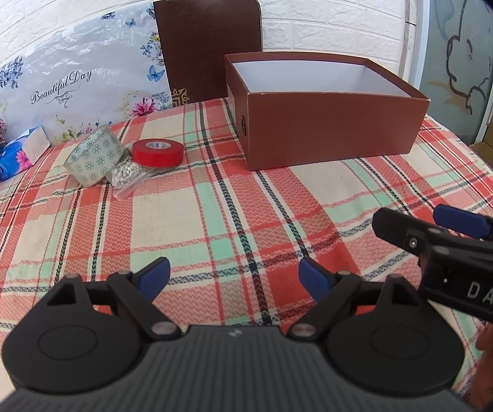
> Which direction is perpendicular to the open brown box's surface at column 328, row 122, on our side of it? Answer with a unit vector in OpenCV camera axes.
[0.19, 0.78, -0.60]
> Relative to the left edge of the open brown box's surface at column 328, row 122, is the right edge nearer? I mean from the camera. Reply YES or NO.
NO
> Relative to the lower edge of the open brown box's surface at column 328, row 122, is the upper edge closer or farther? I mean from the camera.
closer
